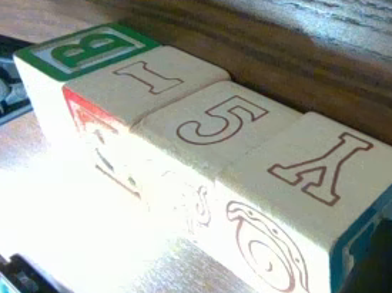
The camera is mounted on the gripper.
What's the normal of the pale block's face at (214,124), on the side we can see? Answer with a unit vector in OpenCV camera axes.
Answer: (-0.18, -0.80, -0.57)
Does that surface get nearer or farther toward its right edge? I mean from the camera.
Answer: Nearer
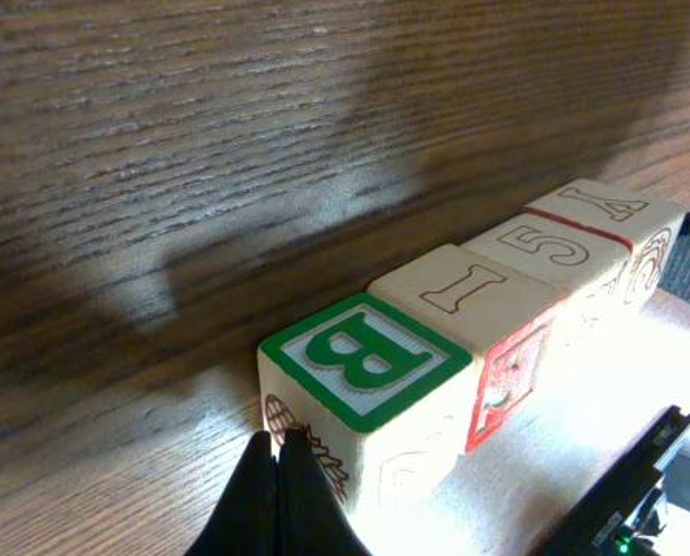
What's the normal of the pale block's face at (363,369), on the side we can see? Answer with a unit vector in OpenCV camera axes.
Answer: (0.02, -0.81, -0.58)
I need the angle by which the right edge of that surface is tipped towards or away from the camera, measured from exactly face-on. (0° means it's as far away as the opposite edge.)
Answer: 4° away from the camera
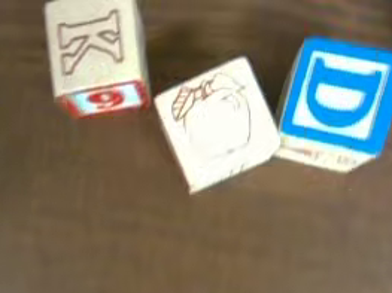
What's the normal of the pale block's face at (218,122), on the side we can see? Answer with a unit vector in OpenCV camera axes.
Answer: (0.01, -0.20, -0.98)
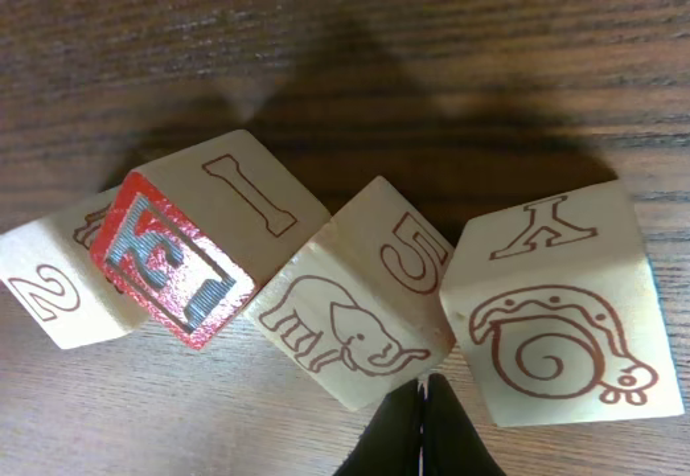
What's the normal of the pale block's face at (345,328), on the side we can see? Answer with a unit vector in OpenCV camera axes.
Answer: (-0.36, 0.39, -0.85)
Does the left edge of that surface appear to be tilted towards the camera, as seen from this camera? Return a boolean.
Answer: False
